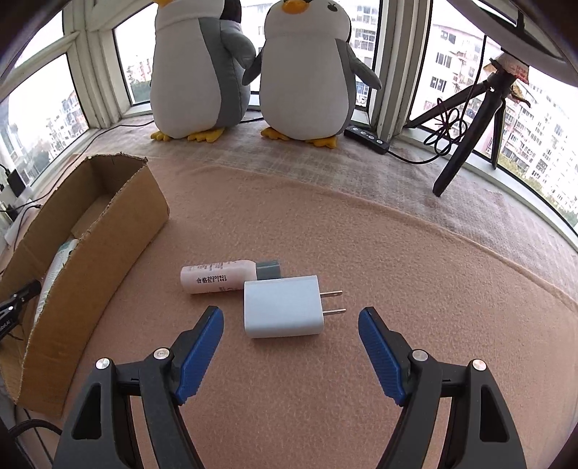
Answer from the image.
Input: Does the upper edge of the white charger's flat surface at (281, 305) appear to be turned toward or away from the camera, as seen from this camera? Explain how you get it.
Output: Normal (right, down, forward): (-0.01, -0.59, -0.80)
Result: Away.
